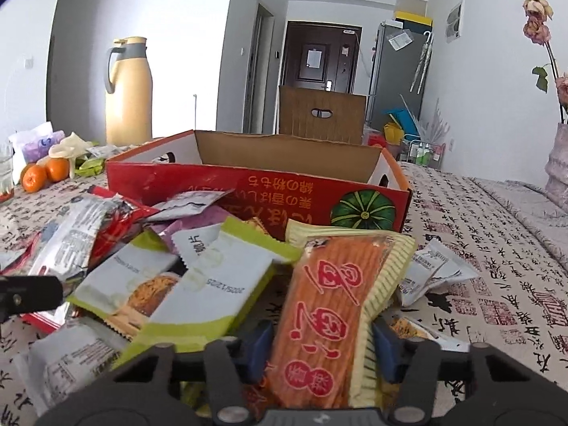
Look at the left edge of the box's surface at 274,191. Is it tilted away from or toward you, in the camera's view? away from me
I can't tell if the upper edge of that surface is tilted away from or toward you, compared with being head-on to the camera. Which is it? toward me
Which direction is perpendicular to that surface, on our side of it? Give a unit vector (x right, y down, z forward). x=-0.20, y=0.40, z=-0.89
